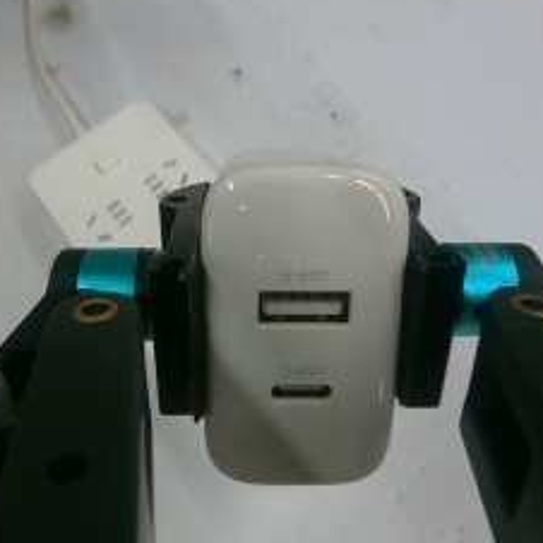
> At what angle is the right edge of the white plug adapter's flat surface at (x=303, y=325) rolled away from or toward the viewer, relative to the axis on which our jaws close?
toward the viewer by 2°
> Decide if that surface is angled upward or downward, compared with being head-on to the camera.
downward
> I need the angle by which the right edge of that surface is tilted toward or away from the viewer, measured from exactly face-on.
away from the viewer by 5°
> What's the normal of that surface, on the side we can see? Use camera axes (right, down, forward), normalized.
[0.03, 0.25, -0.97]
